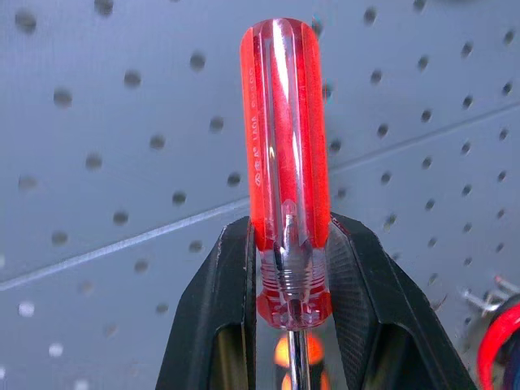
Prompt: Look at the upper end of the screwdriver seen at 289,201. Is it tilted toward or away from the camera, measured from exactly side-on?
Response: Toward

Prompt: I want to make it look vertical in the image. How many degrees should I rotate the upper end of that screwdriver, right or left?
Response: Turn it 3° right

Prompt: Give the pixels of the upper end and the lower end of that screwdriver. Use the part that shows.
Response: 279,18 and 299,389

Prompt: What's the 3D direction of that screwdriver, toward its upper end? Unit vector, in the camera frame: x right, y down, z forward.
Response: x=-0.06, y=-0.99, z=-0.09

